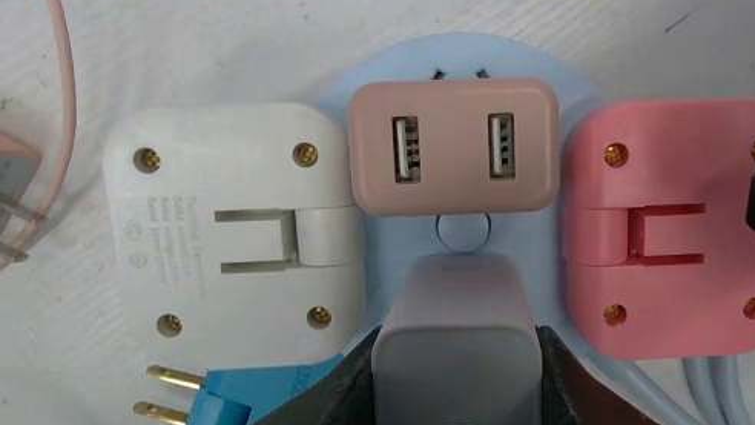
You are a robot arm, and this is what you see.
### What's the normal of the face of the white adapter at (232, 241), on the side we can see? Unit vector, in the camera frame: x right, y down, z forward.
x=-0.10, y=0.14, z=-0.99

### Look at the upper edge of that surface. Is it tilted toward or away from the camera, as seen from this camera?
toward

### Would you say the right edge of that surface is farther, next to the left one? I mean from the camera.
no

